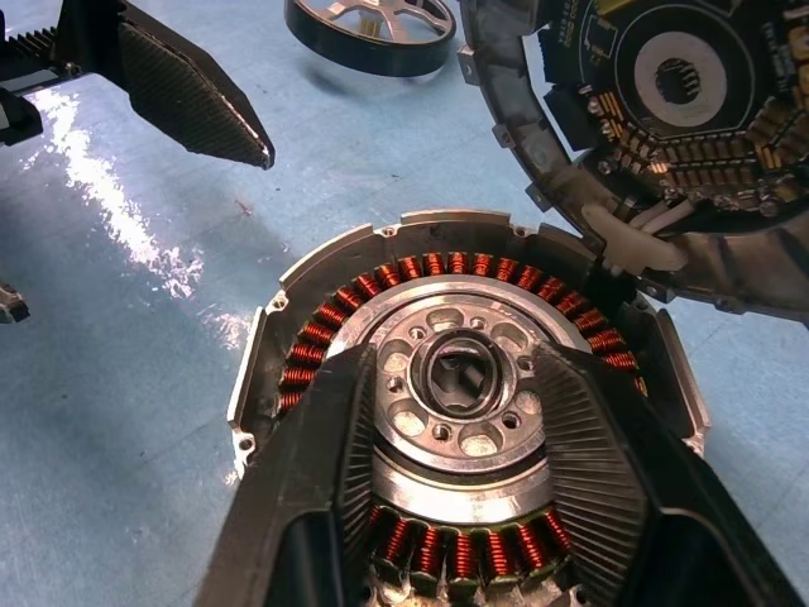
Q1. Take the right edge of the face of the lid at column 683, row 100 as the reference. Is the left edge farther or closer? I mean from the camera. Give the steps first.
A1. Normal (right, down, forward): (-0.77, 0.61, -0.19)
Result: Farther

